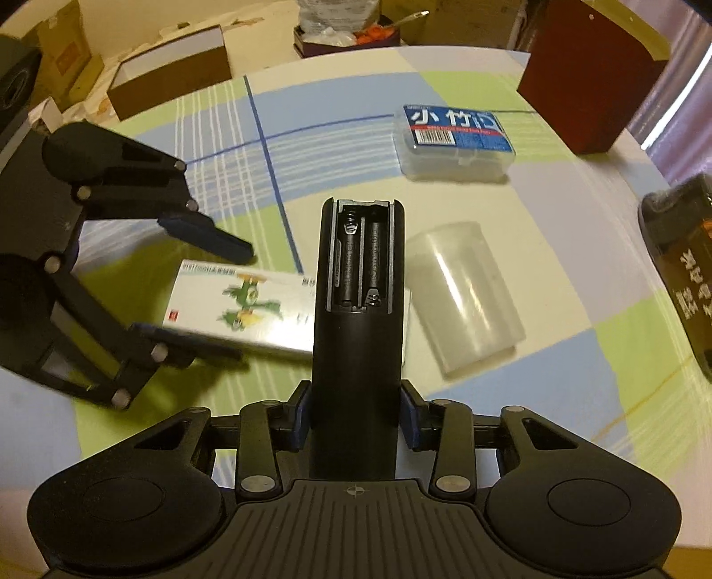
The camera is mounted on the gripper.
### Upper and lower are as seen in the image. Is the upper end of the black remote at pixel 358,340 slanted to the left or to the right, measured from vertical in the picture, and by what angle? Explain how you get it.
Ends: upper 368,198; lower 347,481
Result: 4 degrees right

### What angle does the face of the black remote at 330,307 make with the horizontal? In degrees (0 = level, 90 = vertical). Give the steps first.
Normal (right, down, forward): (-0.04, -0.18, -0.98)
Up: (0.07, -0.42, -0.91)
Result: 15 degrees

